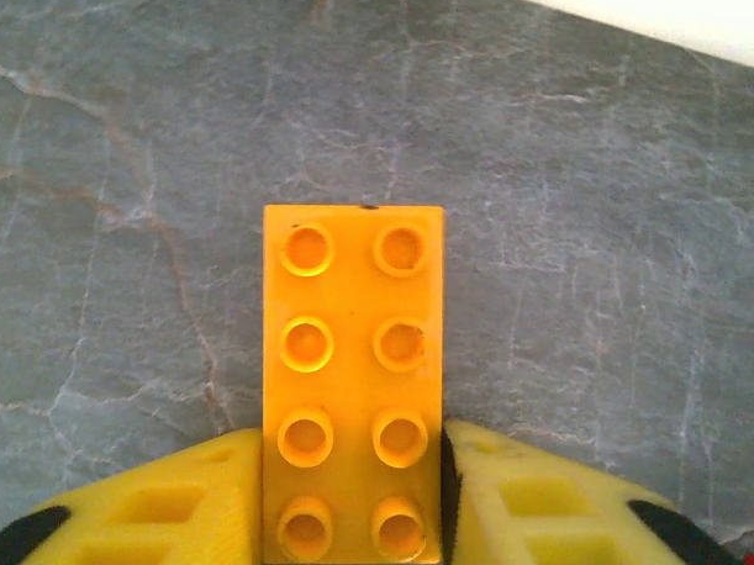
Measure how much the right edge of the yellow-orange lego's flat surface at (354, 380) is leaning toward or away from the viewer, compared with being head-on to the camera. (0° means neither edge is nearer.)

0 degrees

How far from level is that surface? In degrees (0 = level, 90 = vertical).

1 degree

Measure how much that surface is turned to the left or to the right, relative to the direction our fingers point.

1 degree to the right

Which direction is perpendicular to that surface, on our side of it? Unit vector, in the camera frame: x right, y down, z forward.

[0.05, 0.04, -1.00]

